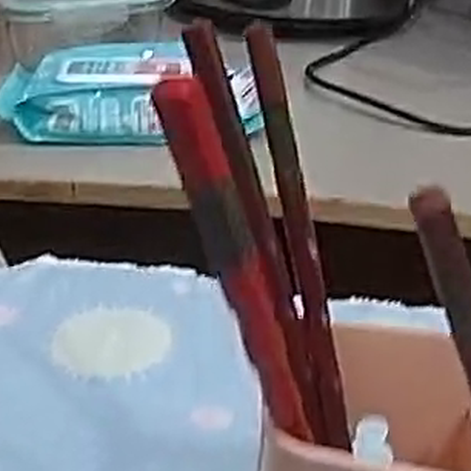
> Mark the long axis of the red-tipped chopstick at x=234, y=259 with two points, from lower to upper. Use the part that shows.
x=298, y=442 and x=168, y=78
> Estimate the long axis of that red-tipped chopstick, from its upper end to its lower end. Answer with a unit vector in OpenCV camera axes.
[0.25, 0.71, 0.66]
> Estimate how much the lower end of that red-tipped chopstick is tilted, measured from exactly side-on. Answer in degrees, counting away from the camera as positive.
45
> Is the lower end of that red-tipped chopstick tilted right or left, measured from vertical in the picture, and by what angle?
20° right
